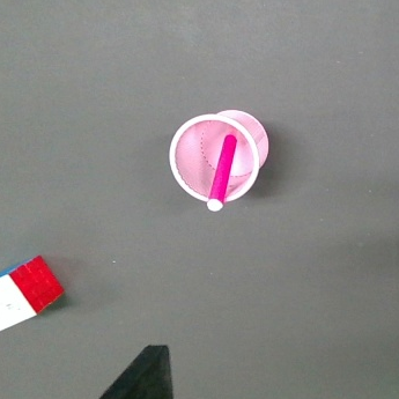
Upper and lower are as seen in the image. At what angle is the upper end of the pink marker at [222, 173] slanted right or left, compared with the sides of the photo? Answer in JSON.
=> {"direction": "right", "degrees": 14}
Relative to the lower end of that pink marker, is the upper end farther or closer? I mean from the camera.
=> Farther.
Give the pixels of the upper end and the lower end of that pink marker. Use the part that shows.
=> [232, 134] and [213, 211]
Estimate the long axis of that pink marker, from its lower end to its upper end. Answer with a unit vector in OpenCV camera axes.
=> [0.21, -0.77, 0.61]
